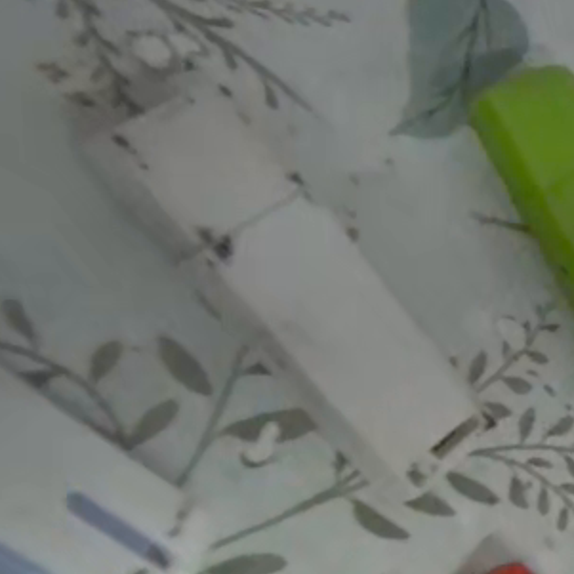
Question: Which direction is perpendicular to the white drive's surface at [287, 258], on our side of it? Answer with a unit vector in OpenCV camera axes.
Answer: x=0.39, y=-0.32, z=-0.86

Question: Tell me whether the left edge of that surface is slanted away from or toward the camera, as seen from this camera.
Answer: toward

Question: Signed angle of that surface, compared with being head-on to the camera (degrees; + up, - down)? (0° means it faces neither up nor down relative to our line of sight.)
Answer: 21

